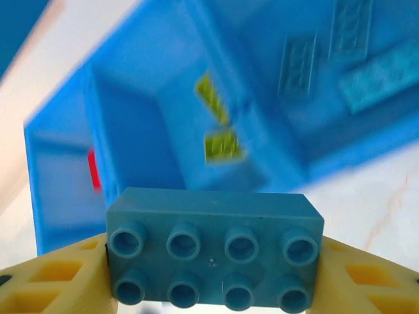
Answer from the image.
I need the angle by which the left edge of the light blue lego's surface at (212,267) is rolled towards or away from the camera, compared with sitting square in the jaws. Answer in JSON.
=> {"direction": "away", "degrees": 2}
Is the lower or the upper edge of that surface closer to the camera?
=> the upper edge
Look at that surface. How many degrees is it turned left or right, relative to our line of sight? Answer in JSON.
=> {"direction": "left", "degrees": 2}
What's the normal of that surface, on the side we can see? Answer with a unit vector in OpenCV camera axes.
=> [-0.04, 0.25, -0.97]
